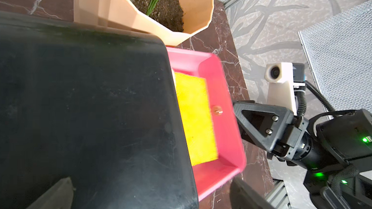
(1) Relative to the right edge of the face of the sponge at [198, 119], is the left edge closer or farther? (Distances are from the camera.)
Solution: Closer
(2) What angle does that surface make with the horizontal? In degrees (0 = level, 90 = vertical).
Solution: 4°
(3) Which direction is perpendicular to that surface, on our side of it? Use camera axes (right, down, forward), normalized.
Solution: (0.70, -0.15, -0.70)
